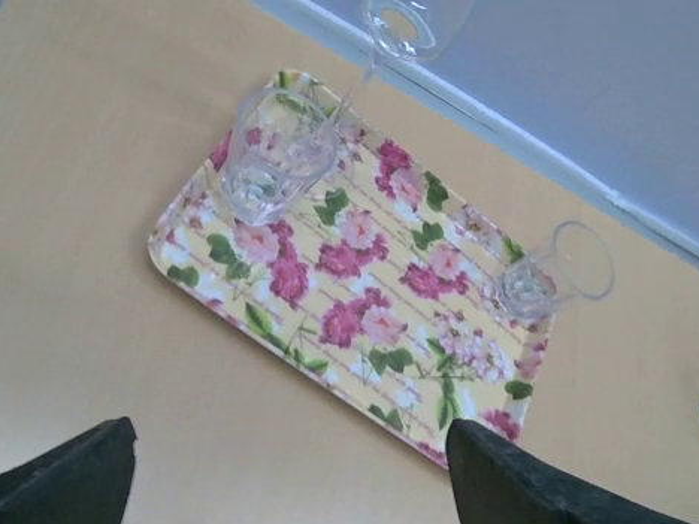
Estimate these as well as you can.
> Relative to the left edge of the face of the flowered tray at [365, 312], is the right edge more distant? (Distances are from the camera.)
Yes.
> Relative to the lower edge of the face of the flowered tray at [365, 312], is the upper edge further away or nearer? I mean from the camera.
Further away.
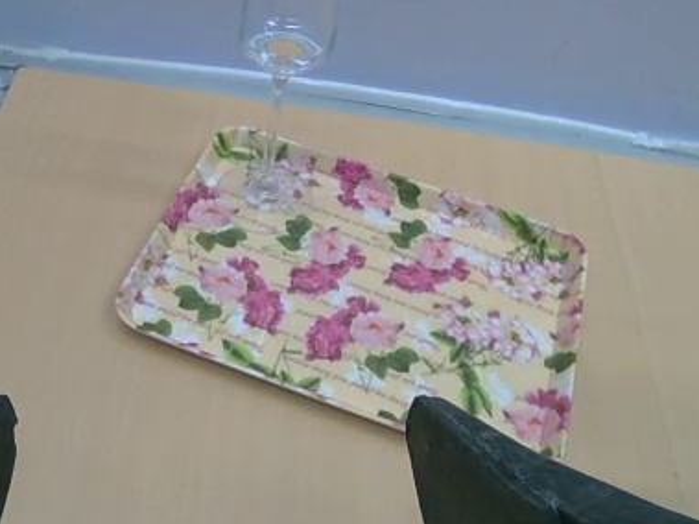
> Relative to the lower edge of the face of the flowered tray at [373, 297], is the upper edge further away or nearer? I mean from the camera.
Further away.
